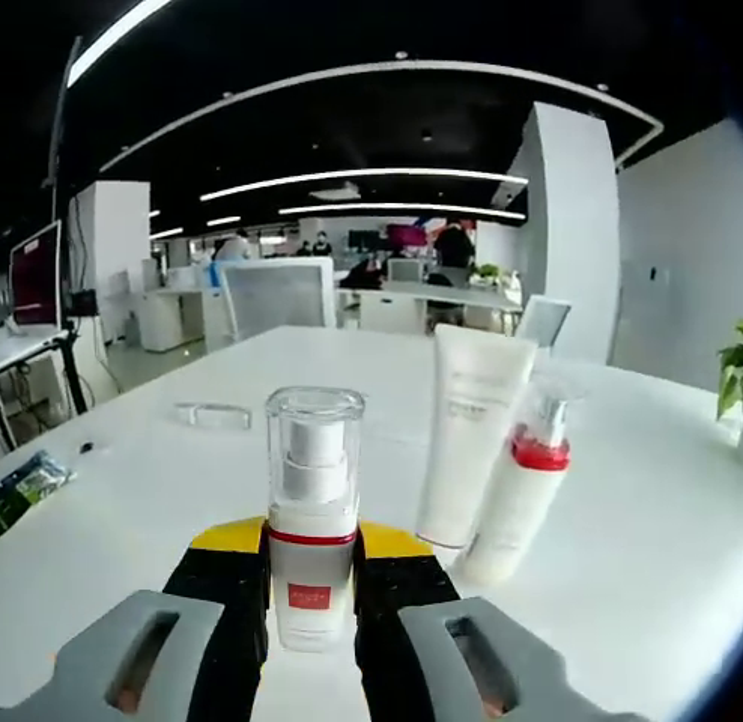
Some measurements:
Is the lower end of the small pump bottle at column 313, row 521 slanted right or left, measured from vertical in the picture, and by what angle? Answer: Left by 3 degrees
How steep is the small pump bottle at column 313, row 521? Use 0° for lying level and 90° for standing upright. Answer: 74 degrees
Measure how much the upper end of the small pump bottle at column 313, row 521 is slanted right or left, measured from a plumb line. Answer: Right by 3 degrees
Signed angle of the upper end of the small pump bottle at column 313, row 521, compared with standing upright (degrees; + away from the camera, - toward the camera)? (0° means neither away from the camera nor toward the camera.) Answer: 16
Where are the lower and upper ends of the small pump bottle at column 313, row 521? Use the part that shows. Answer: column 306, row 651 and column 320, row 388
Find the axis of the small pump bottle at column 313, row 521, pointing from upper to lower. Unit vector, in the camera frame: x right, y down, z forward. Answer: x=-0.05, y=1.00, z=0.03
